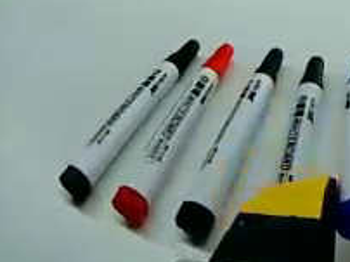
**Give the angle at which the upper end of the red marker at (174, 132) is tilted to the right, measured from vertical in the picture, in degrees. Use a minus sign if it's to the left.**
31

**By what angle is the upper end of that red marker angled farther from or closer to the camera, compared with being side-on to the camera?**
42° farther.

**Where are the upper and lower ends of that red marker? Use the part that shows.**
(230, 45) and (123, 220)

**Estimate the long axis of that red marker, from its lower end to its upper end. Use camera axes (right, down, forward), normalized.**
x=0.43, y=-0.66, z=0.62

